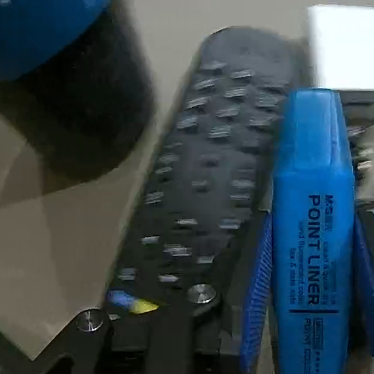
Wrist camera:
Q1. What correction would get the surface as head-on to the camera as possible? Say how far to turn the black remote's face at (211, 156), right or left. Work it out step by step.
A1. Normal (right, down, forward): x=-0.16, y=-0.27, z=-0.95
Result: Turn it 6° right

